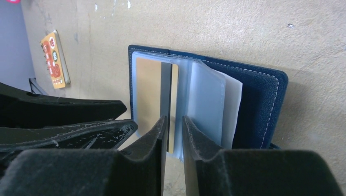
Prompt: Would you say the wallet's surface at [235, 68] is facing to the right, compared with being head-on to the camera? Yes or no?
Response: No.

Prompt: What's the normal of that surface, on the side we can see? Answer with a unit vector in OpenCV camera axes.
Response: [-0.65, 0.21, -0.73]

